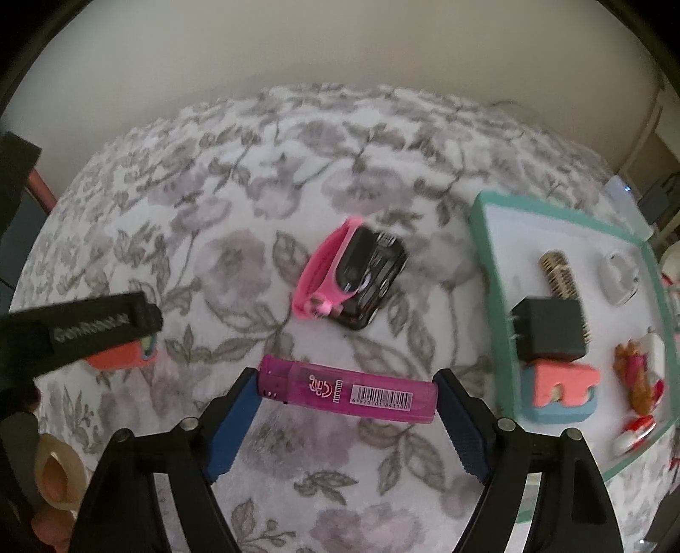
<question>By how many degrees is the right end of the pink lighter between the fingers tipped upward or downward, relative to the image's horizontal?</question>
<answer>downward by 10 degrees</answer>
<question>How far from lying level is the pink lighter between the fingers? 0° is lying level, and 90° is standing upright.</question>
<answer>2 degrees</answer>
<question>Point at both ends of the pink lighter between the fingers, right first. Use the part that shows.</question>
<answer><436, 406> and <257, 374></answer>
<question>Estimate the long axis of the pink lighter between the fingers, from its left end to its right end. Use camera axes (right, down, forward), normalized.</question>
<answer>[0.98, 0.15, -0.11]</answer>
